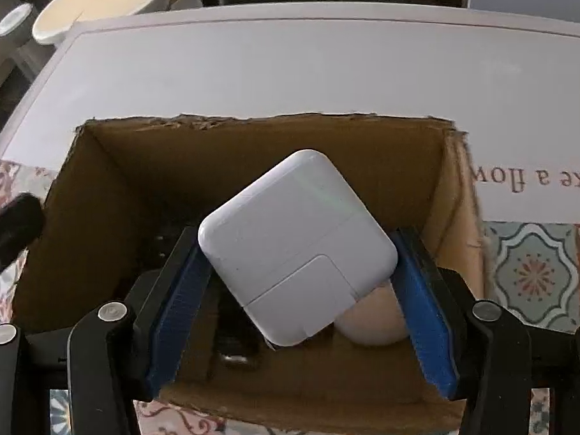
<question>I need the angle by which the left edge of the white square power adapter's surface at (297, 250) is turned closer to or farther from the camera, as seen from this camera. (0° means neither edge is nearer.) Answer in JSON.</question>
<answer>{"direction": "farther", "degrees": 5}</answer>
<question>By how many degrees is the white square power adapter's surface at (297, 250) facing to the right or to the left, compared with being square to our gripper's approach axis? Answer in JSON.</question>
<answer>{"direction": "left", "degrees": 6}</answer>
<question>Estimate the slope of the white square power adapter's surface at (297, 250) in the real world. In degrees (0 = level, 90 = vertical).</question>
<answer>17°</answer>
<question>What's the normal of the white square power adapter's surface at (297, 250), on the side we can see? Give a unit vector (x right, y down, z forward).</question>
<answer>x=-0.10, y=-0.13, z=-0.99</answer>
